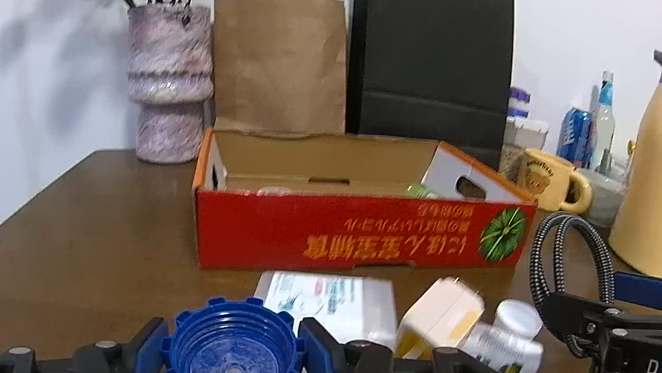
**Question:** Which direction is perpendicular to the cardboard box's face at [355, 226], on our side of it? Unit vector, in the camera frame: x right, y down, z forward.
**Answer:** (0.23, 0.39, -0.89)

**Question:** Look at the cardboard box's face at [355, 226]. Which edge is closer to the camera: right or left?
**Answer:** Left

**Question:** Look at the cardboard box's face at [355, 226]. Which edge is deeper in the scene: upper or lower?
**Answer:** Lower

